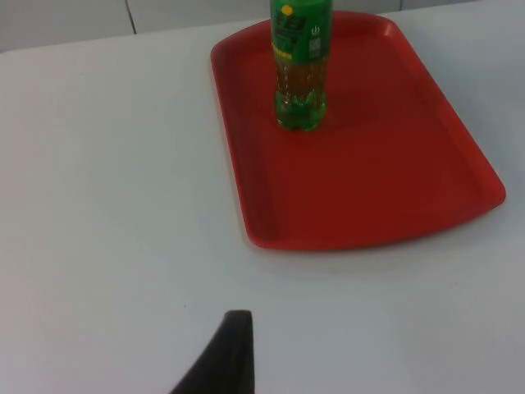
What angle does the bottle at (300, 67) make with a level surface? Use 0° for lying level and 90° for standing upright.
84°.
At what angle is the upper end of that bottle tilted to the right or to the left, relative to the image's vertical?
1° right.
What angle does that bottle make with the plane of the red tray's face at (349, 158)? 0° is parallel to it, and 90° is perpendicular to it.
84°.
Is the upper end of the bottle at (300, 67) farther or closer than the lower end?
Closer.
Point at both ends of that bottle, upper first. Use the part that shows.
(302, 0) and (299, 129)
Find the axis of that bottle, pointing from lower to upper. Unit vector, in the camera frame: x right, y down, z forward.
(-0.05, -0.57, -0.82)
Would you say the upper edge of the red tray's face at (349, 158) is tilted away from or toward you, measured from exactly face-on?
Away.
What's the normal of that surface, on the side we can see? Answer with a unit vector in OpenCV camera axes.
(-0.05, -0.65, -0.76)
